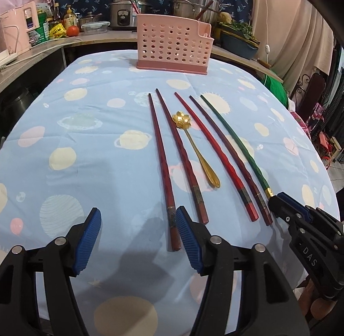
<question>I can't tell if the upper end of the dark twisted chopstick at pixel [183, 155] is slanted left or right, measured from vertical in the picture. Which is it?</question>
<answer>Left</answer>
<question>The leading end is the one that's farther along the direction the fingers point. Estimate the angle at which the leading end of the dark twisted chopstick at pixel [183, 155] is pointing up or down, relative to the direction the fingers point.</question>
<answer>40° up</answer>
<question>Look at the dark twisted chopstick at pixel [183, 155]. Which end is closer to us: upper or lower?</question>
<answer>Lower</answer>
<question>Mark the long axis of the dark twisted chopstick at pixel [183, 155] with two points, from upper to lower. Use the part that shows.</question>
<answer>[156, 89] and [205, 224]</answer>
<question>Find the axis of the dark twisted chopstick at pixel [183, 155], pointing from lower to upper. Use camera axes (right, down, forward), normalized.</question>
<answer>[-0.23, -0.82, 0.52]</answer>
